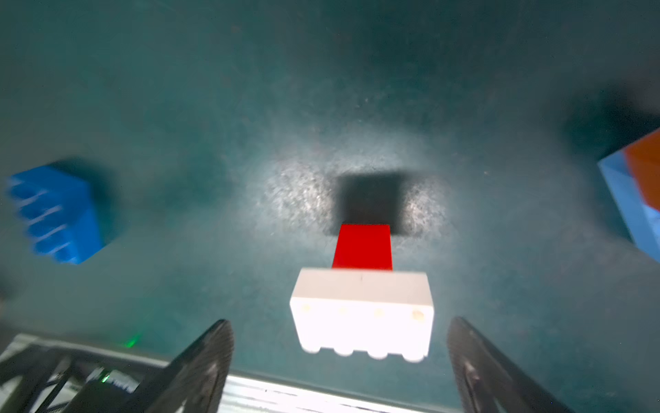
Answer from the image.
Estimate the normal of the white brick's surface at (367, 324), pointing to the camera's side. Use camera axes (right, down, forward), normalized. [-0.14, 0.42, -0.90]
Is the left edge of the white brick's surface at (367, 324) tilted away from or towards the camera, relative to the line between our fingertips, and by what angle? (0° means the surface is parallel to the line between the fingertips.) Away by 7°
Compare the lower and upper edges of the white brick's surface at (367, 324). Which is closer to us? Upper
